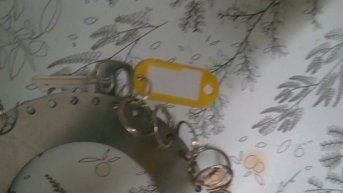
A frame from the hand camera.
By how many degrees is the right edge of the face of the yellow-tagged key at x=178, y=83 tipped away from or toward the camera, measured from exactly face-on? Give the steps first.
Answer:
Normal (right, down, forward): x=0.10, y=-0.13, z=-0.99
Result: Away by 7°
